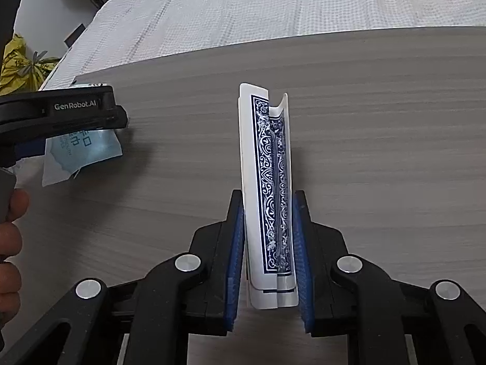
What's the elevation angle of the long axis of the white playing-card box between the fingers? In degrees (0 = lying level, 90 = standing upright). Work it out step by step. Ends: upper (x=261, y=81); lower (x=272, y=309)
Axis, lower to upper (right, down, forward): [-0.03, -0.98, 0.20]
Up: [-0.35, -0.48, -0.80]
Result: 18 degrees
